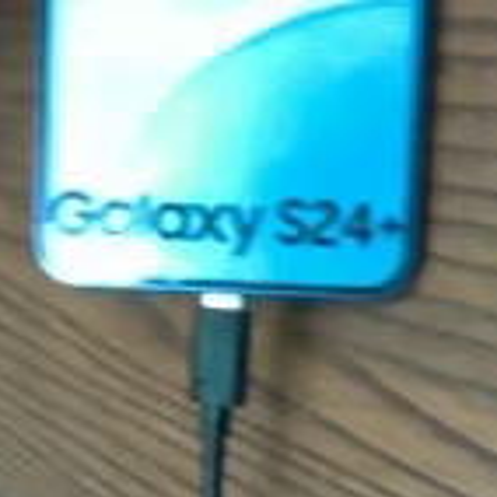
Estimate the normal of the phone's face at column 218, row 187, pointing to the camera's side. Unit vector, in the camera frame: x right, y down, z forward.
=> (-0.42, -0.20, -0.89)
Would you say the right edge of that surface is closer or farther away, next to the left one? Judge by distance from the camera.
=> closer
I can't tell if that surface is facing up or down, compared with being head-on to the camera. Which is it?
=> up
